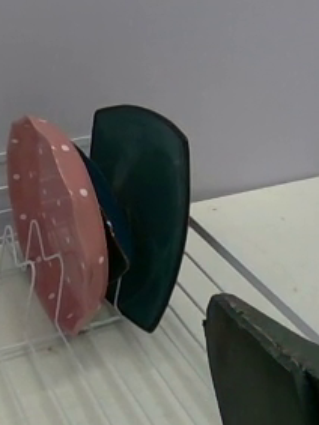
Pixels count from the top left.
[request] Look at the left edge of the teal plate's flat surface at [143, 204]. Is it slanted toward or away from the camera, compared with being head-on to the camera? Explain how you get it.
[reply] Normal (right, down, forward): (-0.87, 0.01, -0.49)
Result: away
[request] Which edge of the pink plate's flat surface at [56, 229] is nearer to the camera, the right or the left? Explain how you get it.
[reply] Normal (right, down, forward): (-0.87, 0.19, -0.46)
Result: right
